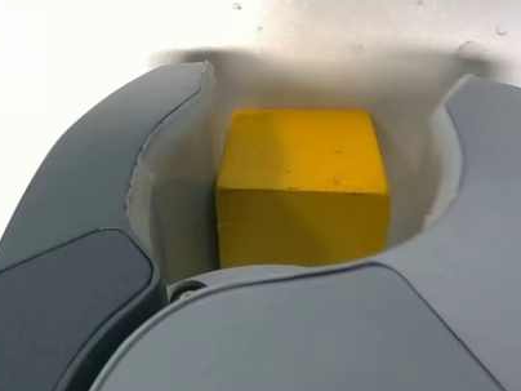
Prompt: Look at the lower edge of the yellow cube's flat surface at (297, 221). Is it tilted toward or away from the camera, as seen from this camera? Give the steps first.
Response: Normal (right, down, forward): x=-0.04, y=0.53, z=-0.85
Result: Away

